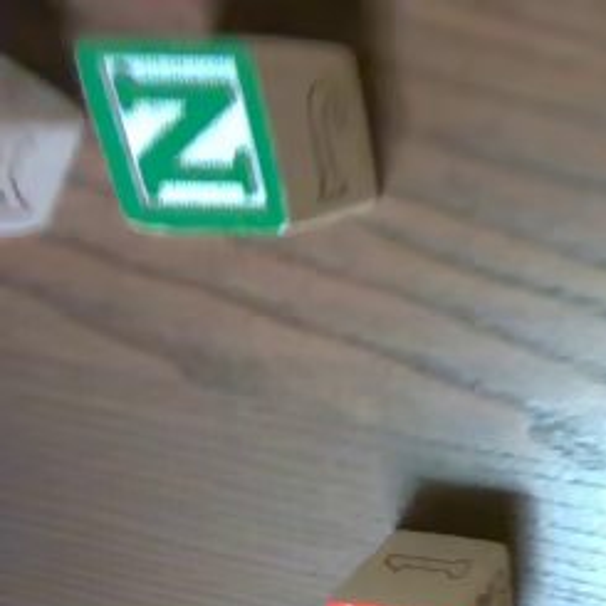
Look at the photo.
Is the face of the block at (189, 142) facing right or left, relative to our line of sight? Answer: Left.
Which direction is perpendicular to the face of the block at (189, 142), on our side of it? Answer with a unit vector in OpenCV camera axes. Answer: (-0.54, 0.28, -0.79)
